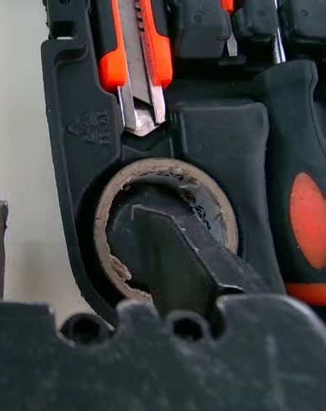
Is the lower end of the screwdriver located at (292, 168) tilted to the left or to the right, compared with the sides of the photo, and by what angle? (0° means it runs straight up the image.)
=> To the right by 3°.
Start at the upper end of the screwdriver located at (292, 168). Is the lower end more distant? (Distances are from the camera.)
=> Nope.
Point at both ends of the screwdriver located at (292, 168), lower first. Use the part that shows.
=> (298, 303) and (285, 26)
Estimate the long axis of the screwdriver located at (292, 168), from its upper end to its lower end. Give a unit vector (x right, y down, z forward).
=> x=-0.03, y=0.98, z=-0.21
